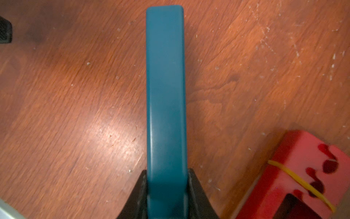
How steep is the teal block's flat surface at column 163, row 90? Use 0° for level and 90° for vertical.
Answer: 3 degrees
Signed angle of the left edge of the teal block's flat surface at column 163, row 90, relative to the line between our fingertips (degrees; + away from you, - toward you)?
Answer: 2
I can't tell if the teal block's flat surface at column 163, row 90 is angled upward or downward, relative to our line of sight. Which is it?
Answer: Up
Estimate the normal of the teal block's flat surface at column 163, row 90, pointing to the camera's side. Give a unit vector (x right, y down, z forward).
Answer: x=0.00, y=-0.11, z=-0.99
